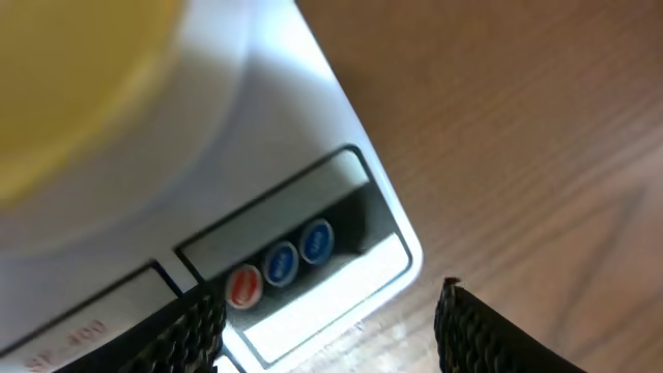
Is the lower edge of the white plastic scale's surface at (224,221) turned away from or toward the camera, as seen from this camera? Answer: away
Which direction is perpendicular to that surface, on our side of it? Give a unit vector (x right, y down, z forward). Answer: (0.29, 0.12, -0.95)
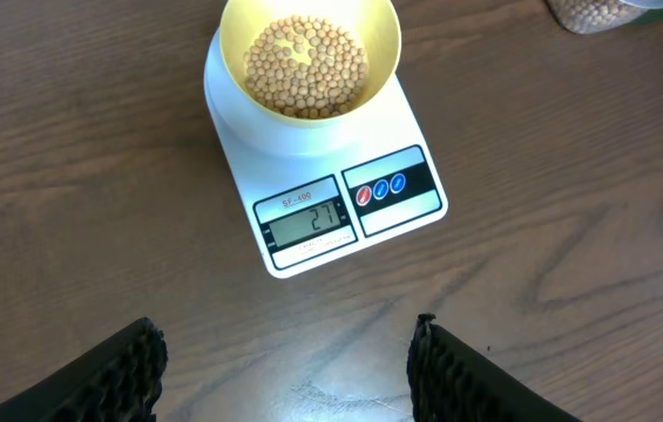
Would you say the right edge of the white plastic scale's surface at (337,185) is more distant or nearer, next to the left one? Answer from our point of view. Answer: more distant
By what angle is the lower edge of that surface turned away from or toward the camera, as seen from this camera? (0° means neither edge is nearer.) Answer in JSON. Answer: {"direction": "toward", "degrees": 8}
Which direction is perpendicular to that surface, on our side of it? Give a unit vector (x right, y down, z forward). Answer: (0.16, -0.07, -0.98)
